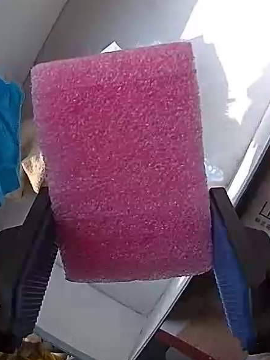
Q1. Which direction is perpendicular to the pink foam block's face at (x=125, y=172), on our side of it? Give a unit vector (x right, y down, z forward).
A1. [-0.02, 0.25, -0.97]

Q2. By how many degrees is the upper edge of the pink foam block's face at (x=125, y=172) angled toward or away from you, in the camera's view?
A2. toward by 13°

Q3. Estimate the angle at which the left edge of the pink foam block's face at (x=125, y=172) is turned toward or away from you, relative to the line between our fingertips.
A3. away by 1°

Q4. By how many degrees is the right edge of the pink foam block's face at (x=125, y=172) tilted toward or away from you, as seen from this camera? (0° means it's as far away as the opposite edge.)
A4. toward by 2°

